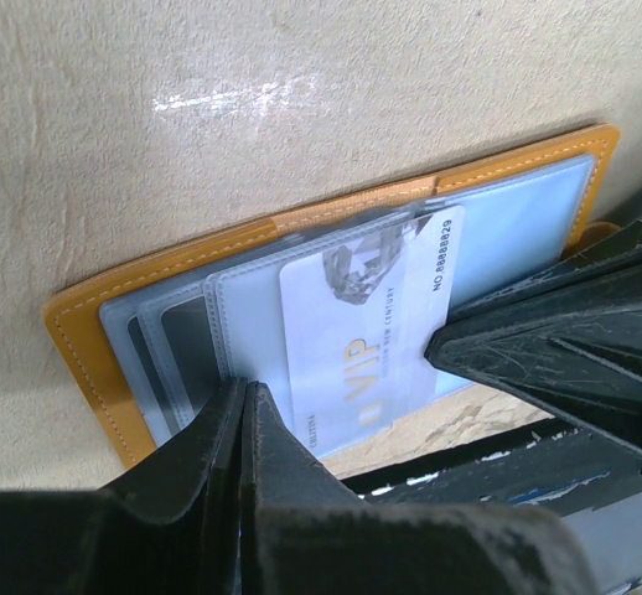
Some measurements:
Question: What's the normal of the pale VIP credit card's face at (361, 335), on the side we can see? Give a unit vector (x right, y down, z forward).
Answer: x=0.44, y=0.57, z=-0.70

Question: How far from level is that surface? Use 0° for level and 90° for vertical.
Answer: 2 deg

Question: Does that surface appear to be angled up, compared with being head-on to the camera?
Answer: no

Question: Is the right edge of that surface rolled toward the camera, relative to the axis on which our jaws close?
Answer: no

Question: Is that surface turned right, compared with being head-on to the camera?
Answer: yes

